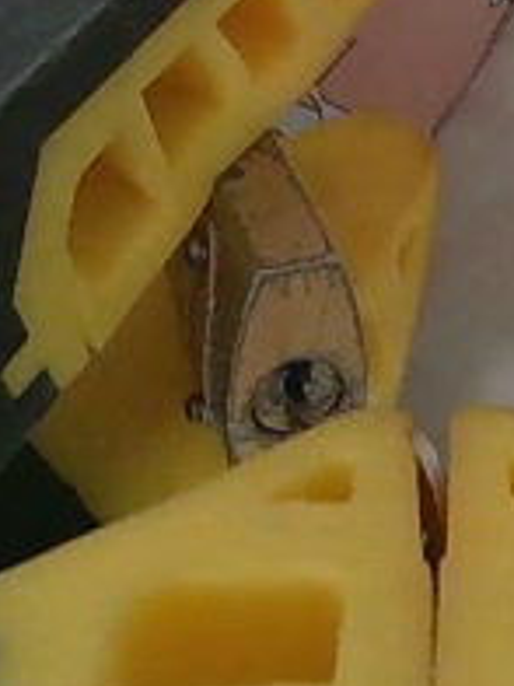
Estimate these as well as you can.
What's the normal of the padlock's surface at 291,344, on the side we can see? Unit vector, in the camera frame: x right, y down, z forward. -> x=0.71, y=0.33, z=-0.63
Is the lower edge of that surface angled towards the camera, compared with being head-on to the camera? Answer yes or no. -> No.
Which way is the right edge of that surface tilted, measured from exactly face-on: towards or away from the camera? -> Away from the camera.
